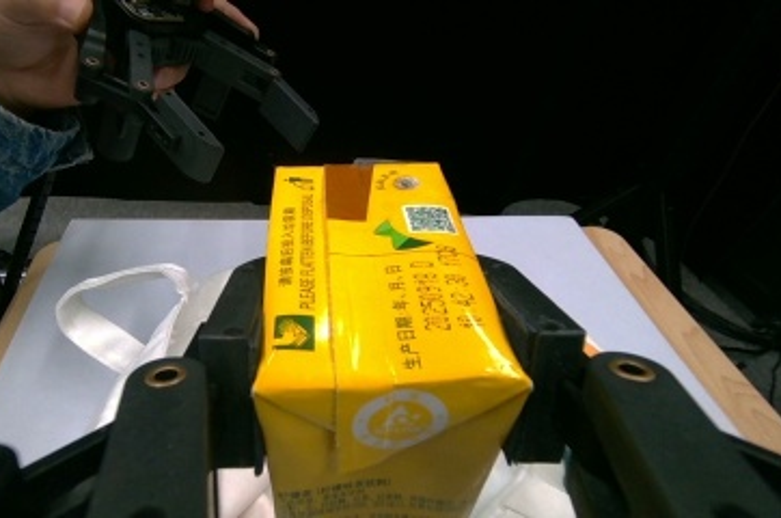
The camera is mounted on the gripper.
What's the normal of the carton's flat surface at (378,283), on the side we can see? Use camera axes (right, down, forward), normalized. (0.08, -0.73, -0.68)
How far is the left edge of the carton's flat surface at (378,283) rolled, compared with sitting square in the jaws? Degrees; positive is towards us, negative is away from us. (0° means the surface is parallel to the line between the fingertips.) -1
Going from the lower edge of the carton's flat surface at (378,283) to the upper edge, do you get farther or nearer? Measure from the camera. Farther.
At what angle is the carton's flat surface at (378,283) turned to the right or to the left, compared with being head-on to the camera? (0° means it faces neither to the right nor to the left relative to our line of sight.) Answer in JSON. {"direction": "right", "degrees": 5}
